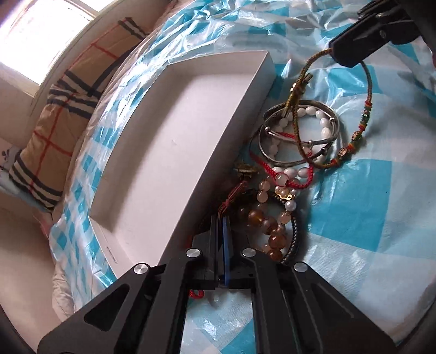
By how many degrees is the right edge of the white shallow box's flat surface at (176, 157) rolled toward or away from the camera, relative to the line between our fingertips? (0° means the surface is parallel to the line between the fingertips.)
toward the camera by 29 deg

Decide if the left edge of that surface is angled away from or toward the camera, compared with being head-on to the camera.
away from the camera

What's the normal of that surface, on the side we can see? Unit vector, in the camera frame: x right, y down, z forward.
(-0.46, -0.30, -0.83)

